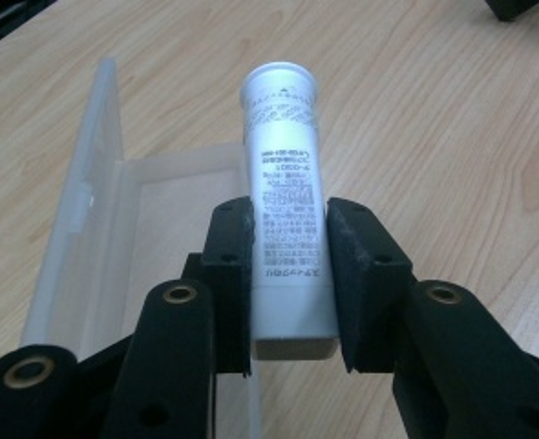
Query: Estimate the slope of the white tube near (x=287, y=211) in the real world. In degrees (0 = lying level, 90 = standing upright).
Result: 7°
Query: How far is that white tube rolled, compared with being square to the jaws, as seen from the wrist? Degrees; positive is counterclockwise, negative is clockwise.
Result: 3
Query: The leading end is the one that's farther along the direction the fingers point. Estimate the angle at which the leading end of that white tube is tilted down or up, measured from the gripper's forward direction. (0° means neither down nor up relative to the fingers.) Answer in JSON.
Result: {"direction": "up", "degrees": 47}
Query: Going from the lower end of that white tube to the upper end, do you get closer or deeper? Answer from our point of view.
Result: Deeper
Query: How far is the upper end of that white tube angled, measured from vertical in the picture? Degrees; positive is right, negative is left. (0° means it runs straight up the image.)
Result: -5
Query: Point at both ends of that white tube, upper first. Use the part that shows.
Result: (x=273, y=63) and (x=300, y=358)
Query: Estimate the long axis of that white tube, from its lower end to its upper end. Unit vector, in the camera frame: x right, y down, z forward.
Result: (-0.06, -0.90, 0.43)
